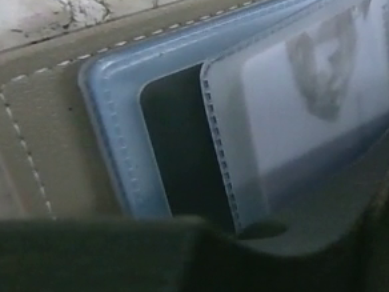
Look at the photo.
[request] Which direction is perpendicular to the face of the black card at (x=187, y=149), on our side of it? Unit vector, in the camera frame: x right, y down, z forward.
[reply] [0.35, 0.31, -0.88]
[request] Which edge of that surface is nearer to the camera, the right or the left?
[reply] the left edge
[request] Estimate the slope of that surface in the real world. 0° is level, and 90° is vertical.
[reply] 6 degrees
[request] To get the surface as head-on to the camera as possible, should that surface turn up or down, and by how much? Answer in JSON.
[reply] {"turn": "up", "degrees": 20}
